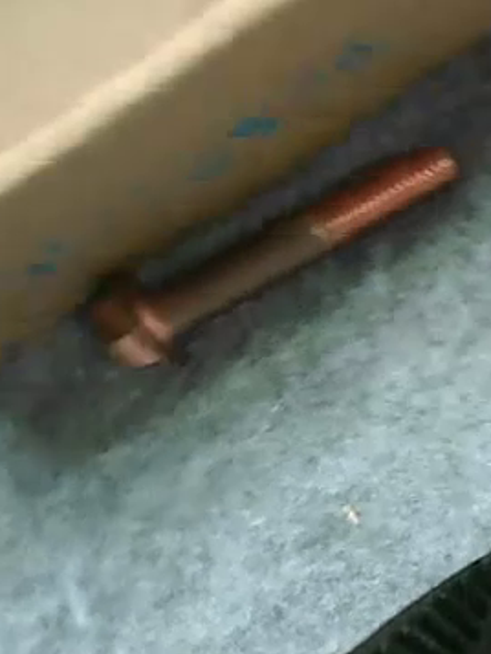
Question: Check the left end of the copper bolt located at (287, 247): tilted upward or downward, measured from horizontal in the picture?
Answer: downward

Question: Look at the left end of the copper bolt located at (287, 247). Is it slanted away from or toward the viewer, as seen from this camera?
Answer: away from the viewer

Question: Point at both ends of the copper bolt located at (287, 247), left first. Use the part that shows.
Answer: (109, 348) and (450, 154)

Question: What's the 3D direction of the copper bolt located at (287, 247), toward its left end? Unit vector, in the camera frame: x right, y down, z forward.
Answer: (-0.82, 0.51, 0.27)

